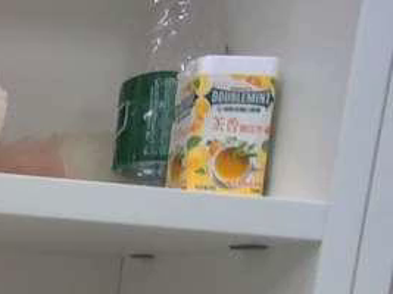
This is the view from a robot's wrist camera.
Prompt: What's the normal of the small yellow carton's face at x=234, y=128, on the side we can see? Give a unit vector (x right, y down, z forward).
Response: (0.32, -0.21, -0.92)

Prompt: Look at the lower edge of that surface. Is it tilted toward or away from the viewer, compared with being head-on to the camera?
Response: toward the viewer

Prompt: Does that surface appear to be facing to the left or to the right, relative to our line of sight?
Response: to the right

